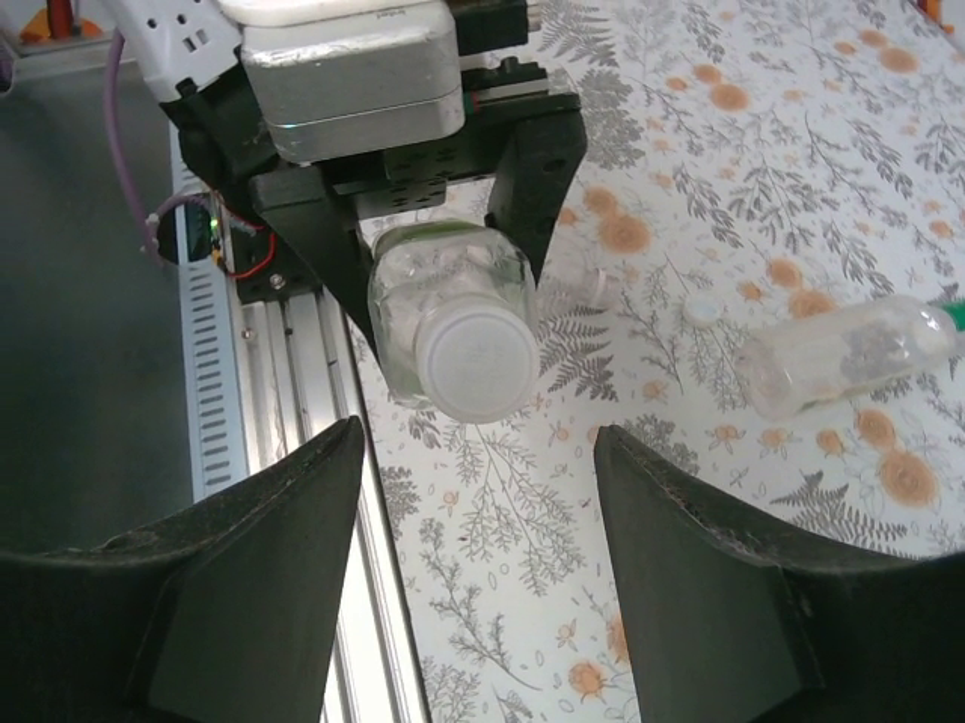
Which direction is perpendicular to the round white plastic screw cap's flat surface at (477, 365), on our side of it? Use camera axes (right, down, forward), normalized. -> [0.16, 0.21, -0.96]
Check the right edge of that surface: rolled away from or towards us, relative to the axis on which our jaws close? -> Away from us
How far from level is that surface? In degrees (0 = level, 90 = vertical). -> 40 deg
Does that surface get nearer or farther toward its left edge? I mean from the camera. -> Nearer
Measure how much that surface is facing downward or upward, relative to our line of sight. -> Downward by 13 deg
